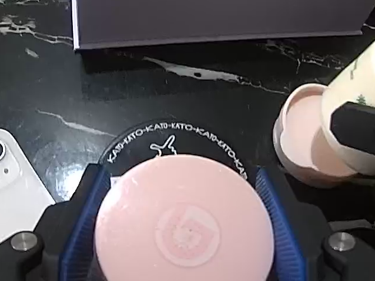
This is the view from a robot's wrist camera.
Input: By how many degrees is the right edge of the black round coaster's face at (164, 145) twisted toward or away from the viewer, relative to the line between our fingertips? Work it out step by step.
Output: Normal (right, down, forward): x=0.18, y=-0.46, z=-0.87
Line between the fingertips: x=1.00, y=0.00, z=0.02
Result: away by 9°
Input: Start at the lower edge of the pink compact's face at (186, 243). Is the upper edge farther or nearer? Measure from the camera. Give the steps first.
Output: Normal (right, down, forward): x=0.21, y=-0.43, z=-0.88
Result: farther
